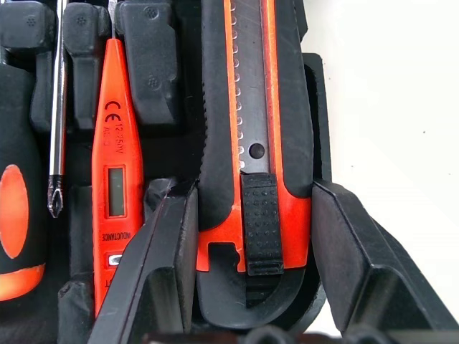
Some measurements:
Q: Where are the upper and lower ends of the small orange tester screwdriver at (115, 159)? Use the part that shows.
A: (118, 1) and (113, 313)
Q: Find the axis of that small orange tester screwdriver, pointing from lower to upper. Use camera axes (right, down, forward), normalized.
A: (-0.05, -0.98, 0.17)
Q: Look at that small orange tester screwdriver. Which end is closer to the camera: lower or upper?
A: The lower end
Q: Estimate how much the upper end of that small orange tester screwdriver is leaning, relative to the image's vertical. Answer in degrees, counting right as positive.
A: 1
